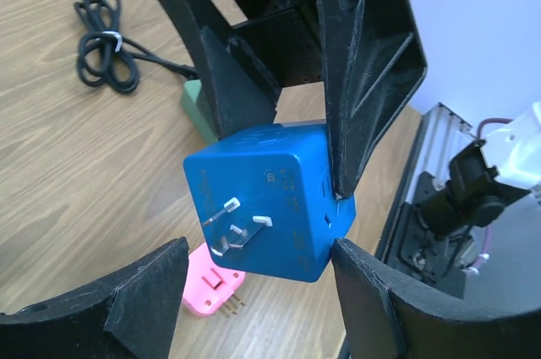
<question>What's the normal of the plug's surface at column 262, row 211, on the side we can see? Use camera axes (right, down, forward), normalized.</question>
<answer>[-0.48, 0.33, -0.81]</answer>
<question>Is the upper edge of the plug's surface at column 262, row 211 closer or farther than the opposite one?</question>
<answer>closer</answer>
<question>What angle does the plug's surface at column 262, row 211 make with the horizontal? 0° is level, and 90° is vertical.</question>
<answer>75°</answer>
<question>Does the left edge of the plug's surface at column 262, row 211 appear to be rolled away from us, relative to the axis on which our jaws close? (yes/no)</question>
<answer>yes</answer>
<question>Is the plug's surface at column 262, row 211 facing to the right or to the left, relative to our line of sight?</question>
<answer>to the left</answer>
